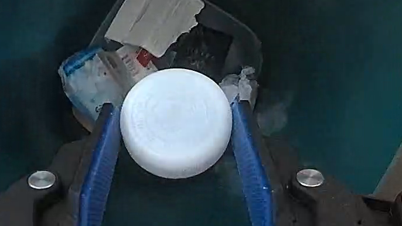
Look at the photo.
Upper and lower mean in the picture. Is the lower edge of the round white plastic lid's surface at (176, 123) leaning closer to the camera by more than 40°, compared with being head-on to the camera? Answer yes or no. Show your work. Normal (right, down, forward): [0.03, -0.31, -0.95]
Result: No
